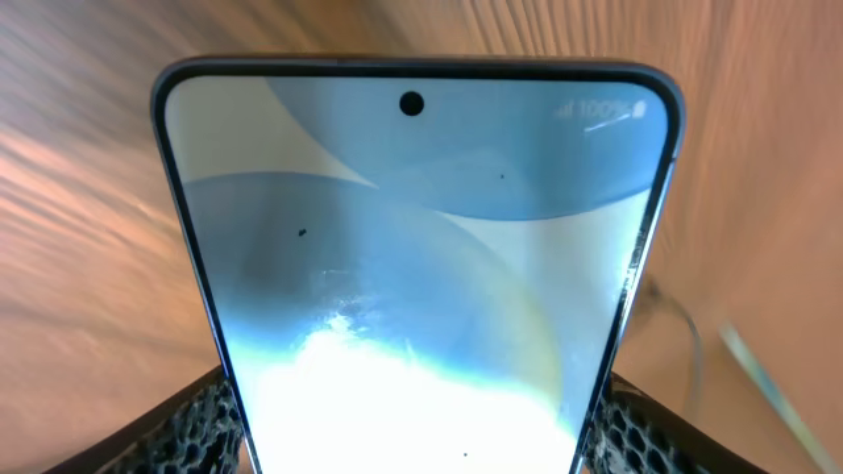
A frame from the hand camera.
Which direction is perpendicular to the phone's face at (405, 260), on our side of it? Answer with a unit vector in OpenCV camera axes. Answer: x=-0.03, y=0.45, z=-0.89
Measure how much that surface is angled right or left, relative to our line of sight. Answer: left by 4 degrees
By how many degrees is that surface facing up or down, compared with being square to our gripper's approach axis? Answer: down by 1 degree
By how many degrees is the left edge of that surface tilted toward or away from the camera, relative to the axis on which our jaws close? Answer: away by 1 degree
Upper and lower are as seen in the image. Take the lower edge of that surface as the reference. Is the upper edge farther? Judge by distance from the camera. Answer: nope
